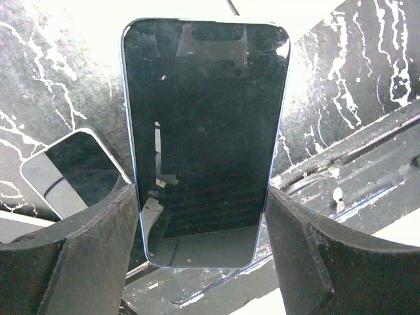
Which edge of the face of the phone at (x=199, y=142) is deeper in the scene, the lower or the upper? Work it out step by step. Normal (right, down, forward): x=0.00, y=0.48, z=-0.88
Result: Lower.
